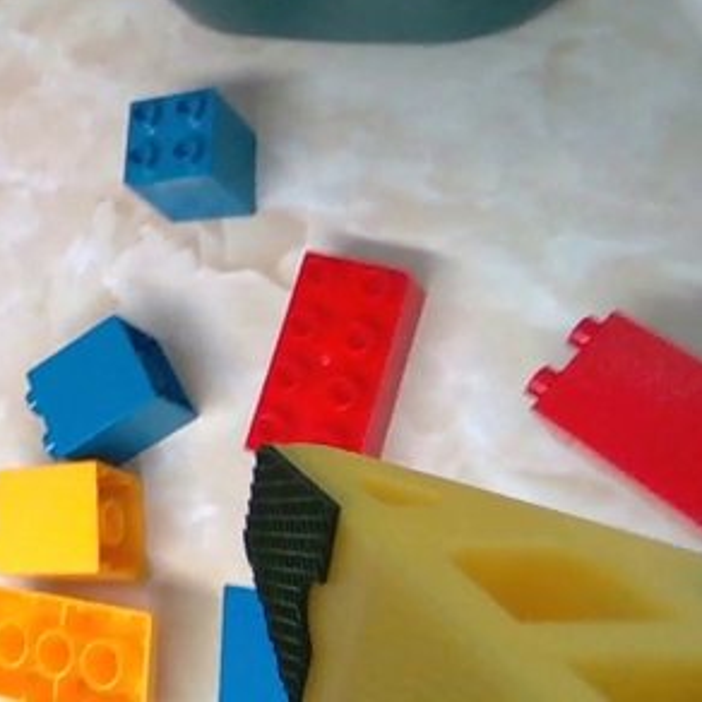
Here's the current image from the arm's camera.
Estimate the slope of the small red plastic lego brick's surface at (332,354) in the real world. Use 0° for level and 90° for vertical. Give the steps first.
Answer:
Normal (right, down, forward): [-0.25, -0.23, -0.94]
Up: [-0.27, -0.24, -0.93]
Result: 1°.
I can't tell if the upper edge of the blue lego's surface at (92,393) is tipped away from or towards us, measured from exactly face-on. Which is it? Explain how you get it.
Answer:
Normal (right, down, forward): [-0.28, -0.23, -0.93]
Result: Away from us.
